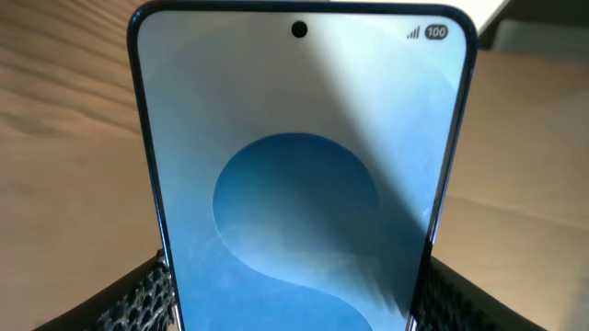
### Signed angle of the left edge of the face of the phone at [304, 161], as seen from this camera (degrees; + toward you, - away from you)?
0

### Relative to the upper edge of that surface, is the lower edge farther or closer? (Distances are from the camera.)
Farther

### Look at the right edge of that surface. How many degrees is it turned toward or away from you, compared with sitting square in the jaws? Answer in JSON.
{"direction": "toward", "degrees": 2}

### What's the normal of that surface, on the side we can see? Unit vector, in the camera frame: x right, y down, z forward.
x=-0.04, y=0.35, z=-0.94

